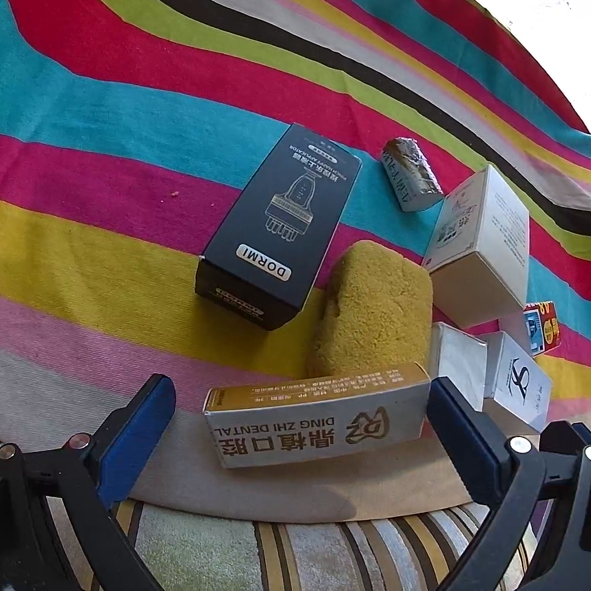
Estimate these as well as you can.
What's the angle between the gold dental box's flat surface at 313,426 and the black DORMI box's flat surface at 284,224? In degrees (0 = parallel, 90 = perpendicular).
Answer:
36 degrees
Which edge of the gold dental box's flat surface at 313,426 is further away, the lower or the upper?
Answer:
The lower edge
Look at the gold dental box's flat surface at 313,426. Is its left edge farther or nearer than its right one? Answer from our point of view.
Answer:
Nearer
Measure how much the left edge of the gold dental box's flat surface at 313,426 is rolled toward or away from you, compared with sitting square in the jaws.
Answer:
Toward me by 4 degrees
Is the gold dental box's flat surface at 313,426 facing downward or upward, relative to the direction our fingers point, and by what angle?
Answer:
Downward by 1 degree
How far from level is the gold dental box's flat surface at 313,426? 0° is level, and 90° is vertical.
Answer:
37 degrees
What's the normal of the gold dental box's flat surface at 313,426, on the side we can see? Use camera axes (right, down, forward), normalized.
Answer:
x=0.08, y=0.30, z=-0.95
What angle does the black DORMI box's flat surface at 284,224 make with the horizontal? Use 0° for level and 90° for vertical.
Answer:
1 degree
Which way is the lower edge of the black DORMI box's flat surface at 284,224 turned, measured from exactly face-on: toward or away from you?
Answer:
Toward me
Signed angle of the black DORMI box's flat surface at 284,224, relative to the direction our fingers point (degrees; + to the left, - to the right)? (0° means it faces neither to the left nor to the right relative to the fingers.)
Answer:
-23
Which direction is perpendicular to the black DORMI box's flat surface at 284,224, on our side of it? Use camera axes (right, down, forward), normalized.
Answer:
x=0.34, y=-0.26, z=-0.90
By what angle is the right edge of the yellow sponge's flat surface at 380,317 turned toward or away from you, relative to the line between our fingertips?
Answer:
Away from me by 19 degrees
